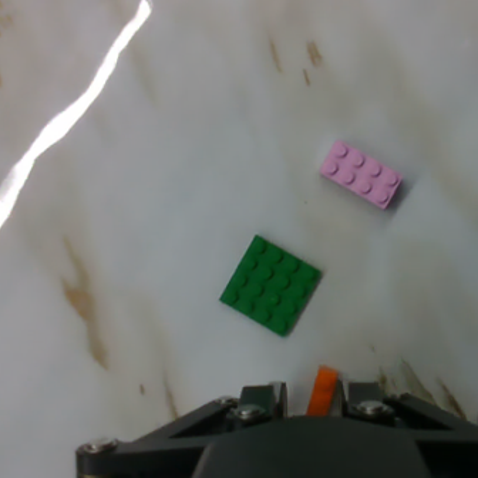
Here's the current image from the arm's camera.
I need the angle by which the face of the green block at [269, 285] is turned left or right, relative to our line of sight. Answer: 6° left.
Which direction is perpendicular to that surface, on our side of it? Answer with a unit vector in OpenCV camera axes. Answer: x=-0.14, y=-0.03, z=-0.99
